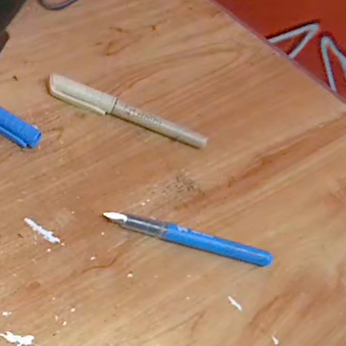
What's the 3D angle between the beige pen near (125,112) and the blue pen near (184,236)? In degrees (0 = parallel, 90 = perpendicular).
6 degrees
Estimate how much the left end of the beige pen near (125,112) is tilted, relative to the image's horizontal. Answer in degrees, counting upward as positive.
21
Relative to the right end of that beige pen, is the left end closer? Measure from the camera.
yes
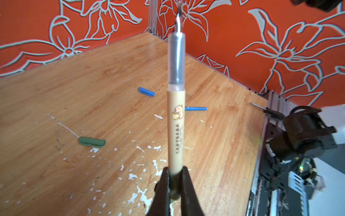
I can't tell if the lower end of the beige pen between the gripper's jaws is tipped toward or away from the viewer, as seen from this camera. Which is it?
away
